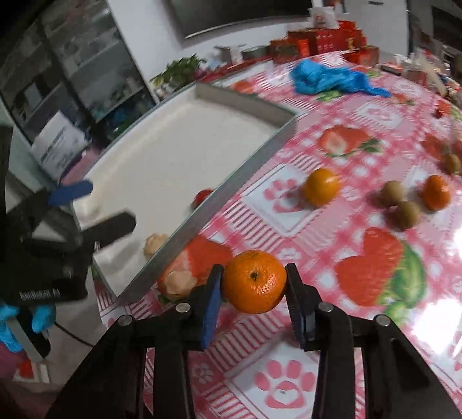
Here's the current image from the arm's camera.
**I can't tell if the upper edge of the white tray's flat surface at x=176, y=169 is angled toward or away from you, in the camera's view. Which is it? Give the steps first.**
Normal (right, down, forward): [-0.17, -0.44, -0.88]
Result: away

